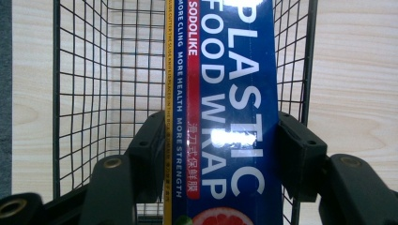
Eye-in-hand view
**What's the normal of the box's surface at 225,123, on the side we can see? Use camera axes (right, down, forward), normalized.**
(0.12, -0.15, -0.98)

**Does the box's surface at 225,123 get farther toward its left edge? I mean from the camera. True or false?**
False.

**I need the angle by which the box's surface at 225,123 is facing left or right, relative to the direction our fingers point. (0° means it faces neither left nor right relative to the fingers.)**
8° right.

